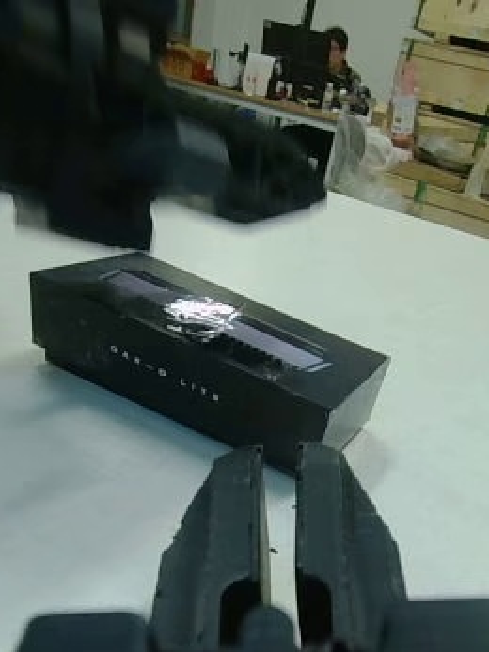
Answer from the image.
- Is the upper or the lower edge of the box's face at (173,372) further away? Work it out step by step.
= Normal (right, down, forward): x=-0.48, y=0.14, z=-0.87
Result: the lower edge
